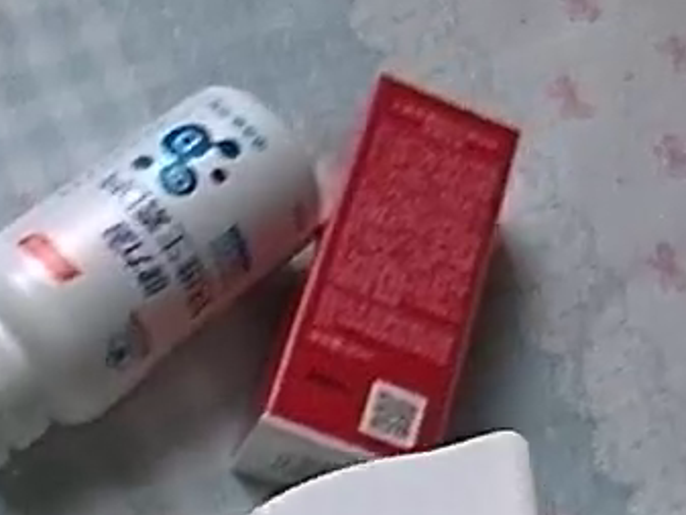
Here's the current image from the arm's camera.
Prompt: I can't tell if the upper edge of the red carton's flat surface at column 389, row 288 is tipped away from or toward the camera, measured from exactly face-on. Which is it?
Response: Away from the camera.

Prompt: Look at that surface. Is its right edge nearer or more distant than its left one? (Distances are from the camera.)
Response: More distant.

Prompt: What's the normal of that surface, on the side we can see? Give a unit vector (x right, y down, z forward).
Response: (0.26, -0.42, -0.87)

